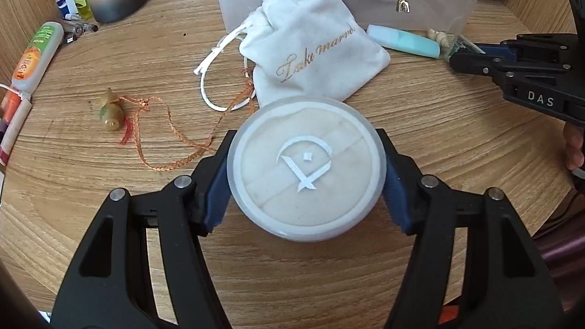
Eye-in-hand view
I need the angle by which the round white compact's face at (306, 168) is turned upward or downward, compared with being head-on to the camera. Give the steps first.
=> Normal (right, down, forward): x=-0.02, y=-0.34, z=-0.94
Result: upward by 19°
